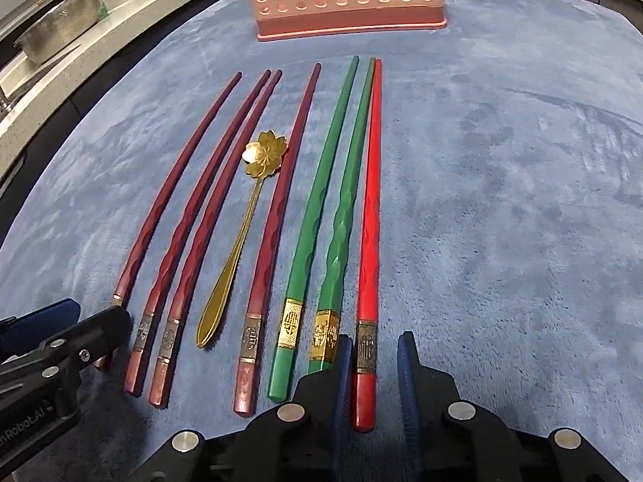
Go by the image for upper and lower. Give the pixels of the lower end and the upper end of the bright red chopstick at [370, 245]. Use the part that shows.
[364, 432] and [378, 59]
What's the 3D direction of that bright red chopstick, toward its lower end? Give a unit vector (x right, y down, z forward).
x=-0.11, y=0.83, z=-0.55
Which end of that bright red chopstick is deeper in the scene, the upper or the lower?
Upper
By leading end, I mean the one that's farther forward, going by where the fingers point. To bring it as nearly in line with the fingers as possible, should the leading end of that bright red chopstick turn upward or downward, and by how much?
Turn it down by 44 deg
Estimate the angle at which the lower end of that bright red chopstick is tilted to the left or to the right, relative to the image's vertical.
Left by 2 deg
